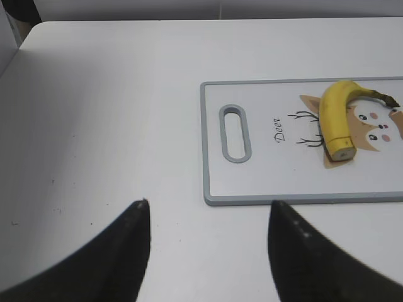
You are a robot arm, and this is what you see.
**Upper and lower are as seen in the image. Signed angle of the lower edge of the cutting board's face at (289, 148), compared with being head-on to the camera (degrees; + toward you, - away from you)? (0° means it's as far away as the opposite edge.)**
39

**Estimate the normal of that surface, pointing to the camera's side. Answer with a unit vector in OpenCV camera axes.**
(-0.02, -0.61, -0.79)

